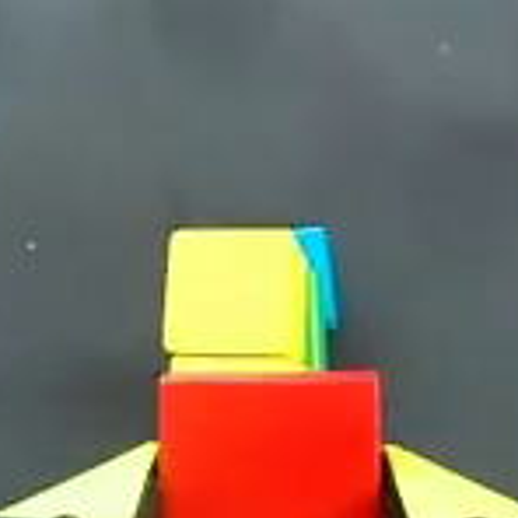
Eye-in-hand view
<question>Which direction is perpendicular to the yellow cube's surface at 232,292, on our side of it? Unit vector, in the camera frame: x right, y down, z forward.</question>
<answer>x=-0.16, y=-0.22, z=-0.96</answer>
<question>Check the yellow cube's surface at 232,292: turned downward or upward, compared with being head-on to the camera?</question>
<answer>Up</answer>
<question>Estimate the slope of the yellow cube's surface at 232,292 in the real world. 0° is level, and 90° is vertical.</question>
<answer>0°</answer>
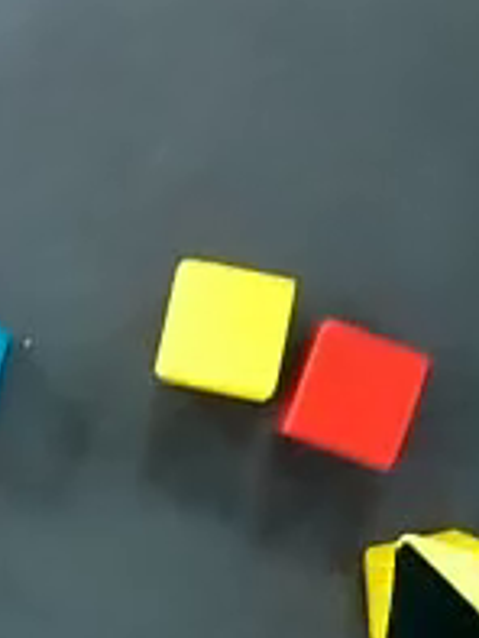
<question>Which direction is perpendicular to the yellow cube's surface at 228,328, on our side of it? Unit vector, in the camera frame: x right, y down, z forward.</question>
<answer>x=0.02, y=-0.14, z=-0.99</answer>
